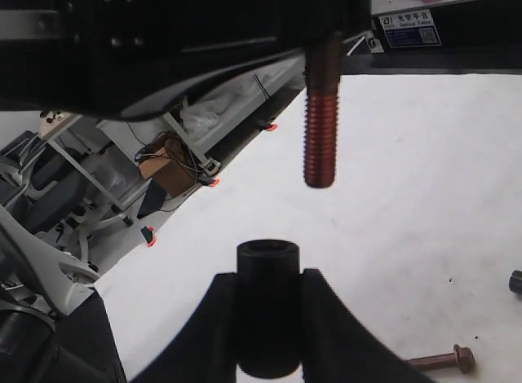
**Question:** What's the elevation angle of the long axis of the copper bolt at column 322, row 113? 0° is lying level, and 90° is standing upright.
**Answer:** 56°

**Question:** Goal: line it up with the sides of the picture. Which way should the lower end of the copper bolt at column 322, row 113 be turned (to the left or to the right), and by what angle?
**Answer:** turn it 2° to the right

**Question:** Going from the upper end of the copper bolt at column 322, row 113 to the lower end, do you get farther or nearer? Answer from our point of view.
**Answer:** farther

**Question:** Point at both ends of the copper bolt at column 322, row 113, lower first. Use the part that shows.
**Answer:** column 320, row 188 and column 324, row 33

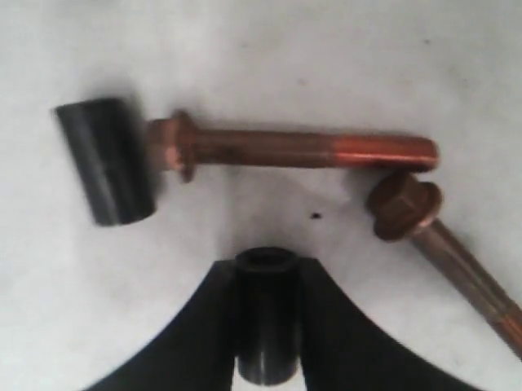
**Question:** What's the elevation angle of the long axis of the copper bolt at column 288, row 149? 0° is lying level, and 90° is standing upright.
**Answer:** 0°

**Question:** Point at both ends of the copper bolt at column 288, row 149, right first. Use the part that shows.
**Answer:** column 438, row 153 and column 148, row 145

